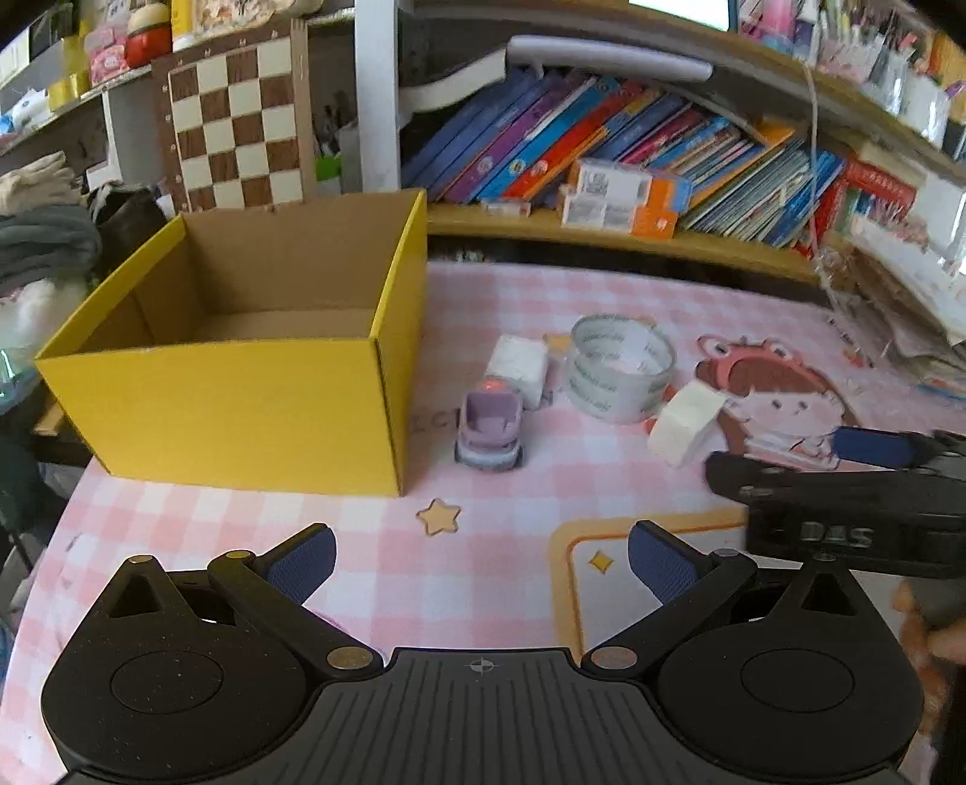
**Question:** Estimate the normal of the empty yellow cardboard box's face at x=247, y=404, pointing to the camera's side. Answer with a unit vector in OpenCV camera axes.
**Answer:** x=0.00, y=0.66, z=-0.75

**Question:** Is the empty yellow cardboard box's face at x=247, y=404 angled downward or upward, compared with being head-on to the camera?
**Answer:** down

